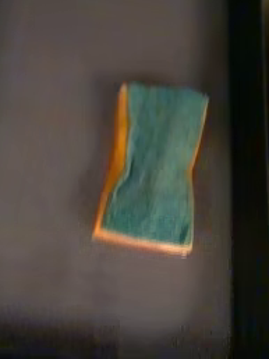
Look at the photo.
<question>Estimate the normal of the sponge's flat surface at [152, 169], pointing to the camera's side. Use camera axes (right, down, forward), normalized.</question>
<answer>[0.19, -0.19, -0.96]</answer>
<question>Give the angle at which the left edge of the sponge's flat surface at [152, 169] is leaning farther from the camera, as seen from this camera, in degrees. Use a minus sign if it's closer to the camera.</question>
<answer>-13</answer>
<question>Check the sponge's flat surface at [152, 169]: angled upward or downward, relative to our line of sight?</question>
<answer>Up</answer>
